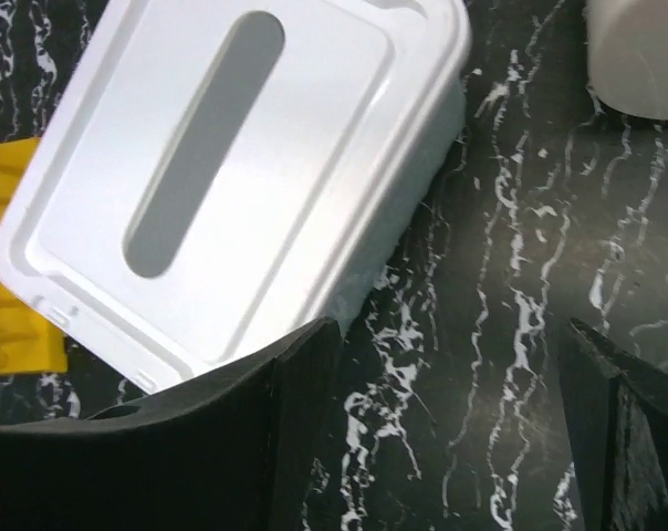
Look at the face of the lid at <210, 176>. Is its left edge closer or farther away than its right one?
Farther away.
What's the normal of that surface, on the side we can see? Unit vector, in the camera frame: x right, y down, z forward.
(-0.44, -0.01, -0.90)
